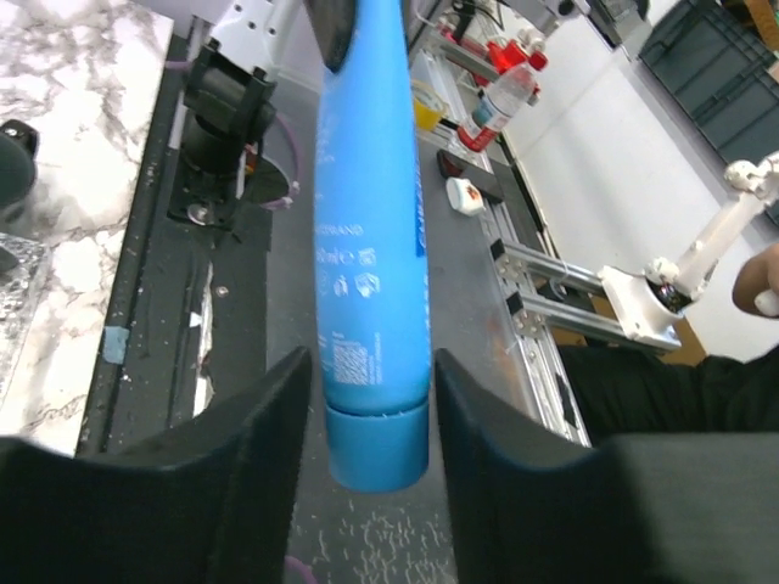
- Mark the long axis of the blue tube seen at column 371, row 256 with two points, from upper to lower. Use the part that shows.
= column 364, row 0 and column 378, row 492
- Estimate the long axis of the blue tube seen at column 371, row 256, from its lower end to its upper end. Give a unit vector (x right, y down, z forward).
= x=-0.03, y=-0.99, z=-0.11
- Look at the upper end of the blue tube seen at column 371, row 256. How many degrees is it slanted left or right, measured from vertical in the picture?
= 2 degrees left.
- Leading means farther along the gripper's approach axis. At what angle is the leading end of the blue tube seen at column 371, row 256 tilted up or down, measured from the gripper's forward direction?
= 47 degrees up.
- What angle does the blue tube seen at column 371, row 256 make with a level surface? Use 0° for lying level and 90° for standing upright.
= 37 degrees.
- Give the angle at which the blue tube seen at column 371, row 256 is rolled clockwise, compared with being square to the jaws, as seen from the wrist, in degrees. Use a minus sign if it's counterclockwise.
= -2
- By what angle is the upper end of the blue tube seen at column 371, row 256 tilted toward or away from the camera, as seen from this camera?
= 2 degrees toward.
